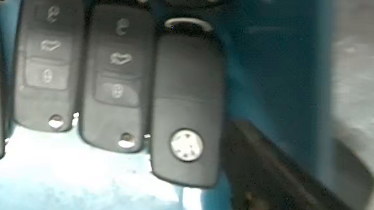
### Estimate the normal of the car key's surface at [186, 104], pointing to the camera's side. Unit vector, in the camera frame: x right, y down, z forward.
(0.16, 0.29, -0.94)

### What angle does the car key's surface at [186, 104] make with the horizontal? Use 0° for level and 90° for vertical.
4°.

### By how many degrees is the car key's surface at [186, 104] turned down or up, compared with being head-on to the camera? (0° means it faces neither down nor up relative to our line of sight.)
Down by 17°.

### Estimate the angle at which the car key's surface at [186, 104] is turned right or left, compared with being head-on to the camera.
Right by 10°.

